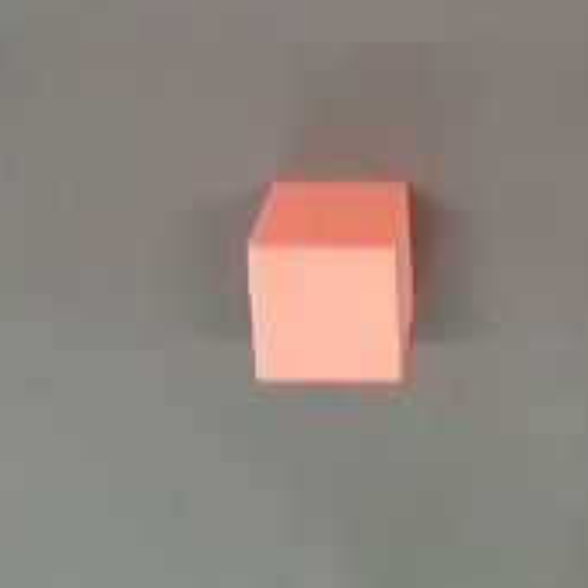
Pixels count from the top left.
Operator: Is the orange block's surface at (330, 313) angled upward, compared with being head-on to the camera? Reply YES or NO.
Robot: NO
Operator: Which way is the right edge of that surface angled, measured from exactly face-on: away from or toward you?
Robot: Toward.
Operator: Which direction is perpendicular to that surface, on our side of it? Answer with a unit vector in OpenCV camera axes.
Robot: (-0.15, 0.43, -0.89)
